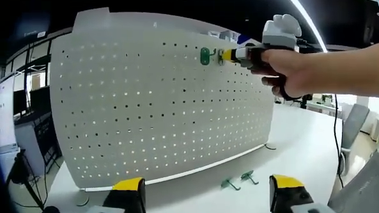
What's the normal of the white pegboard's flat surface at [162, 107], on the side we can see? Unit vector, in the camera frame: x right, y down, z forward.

x=0.42, y=0.18, z=-0.89

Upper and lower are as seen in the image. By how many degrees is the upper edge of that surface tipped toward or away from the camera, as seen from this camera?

11 deg toward

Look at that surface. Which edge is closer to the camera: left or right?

left

